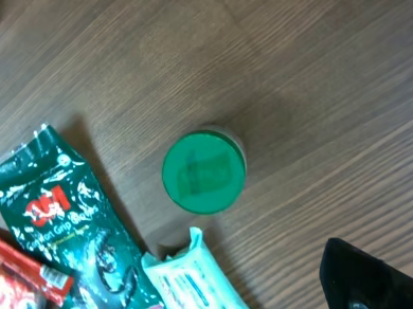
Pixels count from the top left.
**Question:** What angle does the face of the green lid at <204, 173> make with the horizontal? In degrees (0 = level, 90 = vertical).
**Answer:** 1 degree

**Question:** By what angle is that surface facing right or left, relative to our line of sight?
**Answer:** Left by 7 degrees

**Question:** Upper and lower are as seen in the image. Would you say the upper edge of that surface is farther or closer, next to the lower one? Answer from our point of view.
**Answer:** Closer

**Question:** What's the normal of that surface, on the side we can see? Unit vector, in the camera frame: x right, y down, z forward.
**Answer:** (-0.12, 0.14, -0.98)

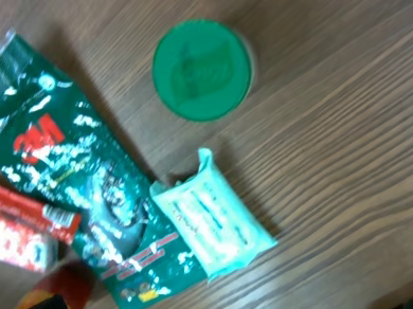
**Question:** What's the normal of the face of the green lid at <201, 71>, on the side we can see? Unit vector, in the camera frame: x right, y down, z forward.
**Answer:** (-0.22, 0.27, -0.94)

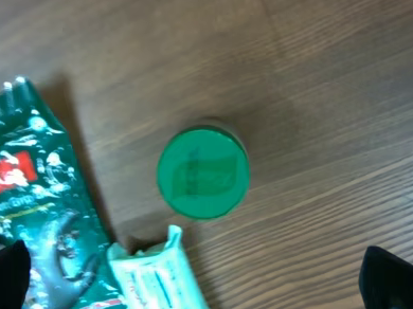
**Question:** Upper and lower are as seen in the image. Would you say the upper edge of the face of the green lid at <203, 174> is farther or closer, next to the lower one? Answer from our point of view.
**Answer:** Closer

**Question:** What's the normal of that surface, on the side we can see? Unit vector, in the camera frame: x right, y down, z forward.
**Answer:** (-0.07, 0.18, -0.98)

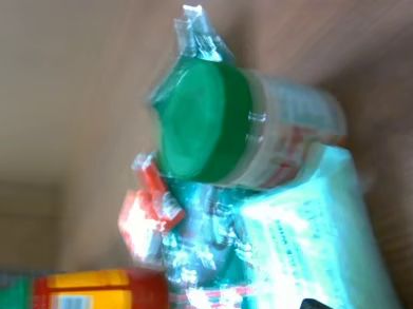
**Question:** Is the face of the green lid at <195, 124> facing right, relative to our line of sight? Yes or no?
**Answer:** No

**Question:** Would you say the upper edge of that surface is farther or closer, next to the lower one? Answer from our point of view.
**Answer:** Farther

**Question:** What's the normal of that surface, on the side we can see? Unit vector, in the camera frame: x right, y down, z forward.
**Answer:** (-0.83, -0.12, -0.55)

